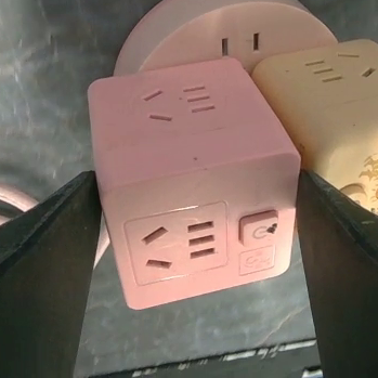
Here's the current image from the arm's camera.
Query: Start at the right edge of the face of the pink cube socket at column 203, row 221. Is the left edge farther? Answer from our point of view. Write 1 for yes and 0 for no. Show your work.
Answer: Normal (right, down, forward): (0.24, 0.62, -0.74)
Result: 0
